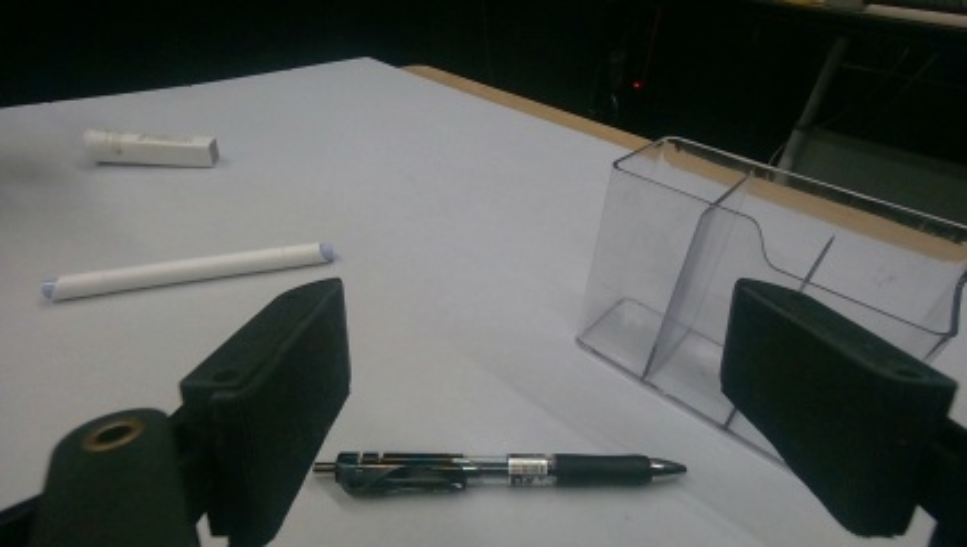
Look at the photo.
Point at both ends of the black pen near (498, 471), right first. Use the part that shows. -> (685, 467) and (313, 474)
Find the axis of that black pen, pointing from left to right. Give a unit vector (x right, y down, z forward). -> x=1.00, y=0.02, z=0.09
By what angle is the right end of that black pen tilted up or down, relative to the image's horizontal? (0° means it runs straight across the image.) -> up by 1 deg
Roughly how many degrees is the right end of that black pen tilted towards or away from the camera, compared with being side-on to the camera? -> away by 7 deg
